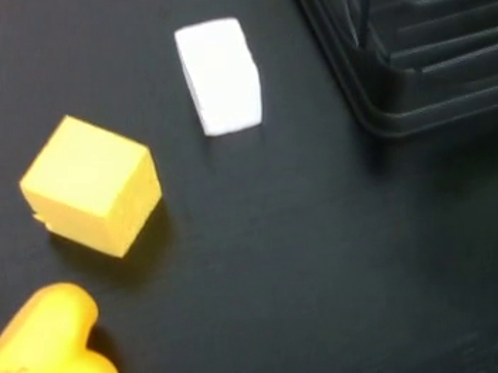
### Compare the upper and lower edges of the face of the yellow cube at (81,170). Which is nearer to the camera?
Lower.

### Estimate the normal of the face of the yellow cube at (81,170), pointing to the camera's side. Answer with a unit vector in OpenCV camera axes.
[-0.05, -0.52, -0.85]

